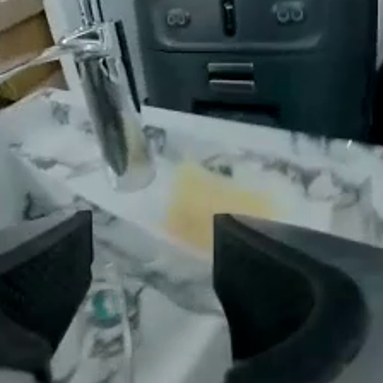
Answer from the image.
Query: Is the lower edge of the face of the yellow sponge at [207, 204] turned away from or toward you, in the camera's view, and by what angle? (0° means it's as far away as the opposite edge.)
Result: toward by 38 degrees
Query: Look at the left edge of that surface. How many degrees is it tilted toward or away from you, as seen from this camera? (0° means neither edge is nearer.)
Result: away by 2 degrees
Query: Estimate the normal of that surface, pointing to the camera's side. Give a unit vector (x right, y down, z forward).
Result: x=-0.07, y=-0.65, z=-0.75
